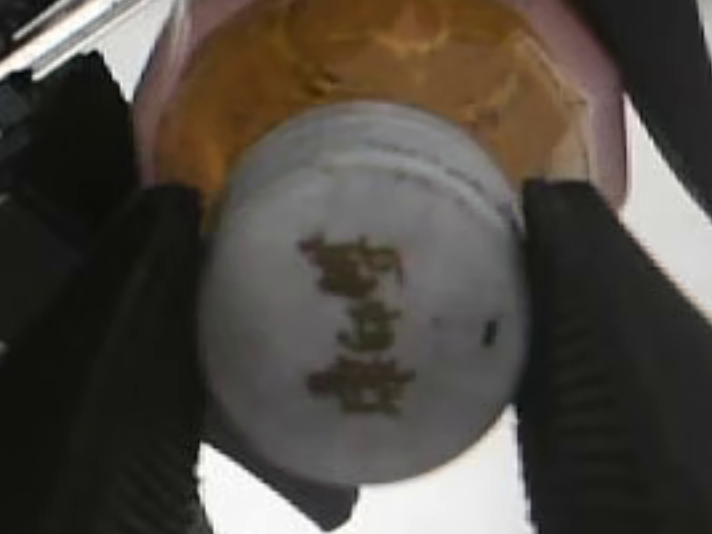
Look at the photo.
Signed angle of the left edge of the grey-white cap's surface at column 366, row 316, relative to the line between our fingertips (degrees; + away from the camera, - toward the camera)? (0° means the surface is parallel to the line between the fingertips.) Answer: 3
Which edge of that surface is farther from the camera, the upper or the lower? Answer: Lower
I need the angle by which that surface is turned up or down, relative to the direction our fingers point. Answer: 16° up
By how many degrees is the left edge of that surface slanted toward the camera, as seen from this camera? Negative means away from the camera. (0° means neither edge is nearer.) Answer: -2
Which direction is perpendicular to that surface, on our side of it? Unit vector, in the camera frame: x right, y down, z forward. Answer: x=-0.05, y=0.33, z=-0.94
